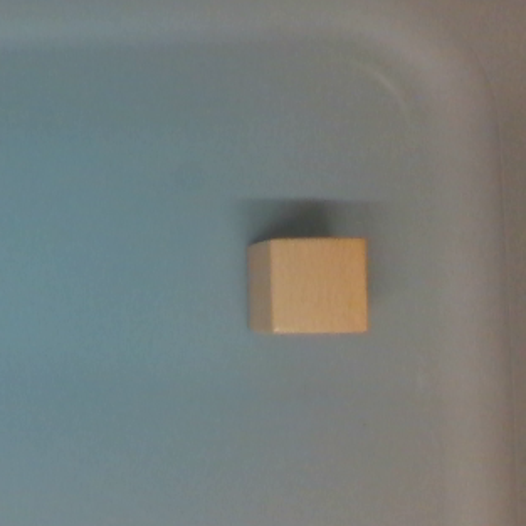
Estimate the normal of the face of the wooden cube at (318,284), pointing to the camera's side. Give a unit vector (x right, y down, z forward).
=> x=0.25, y=-0.03, z=-0.97
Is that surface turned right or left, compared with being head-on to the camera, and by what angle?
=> 17° right
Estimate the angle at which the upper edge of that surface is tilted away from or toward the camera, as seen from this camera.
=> 1° away
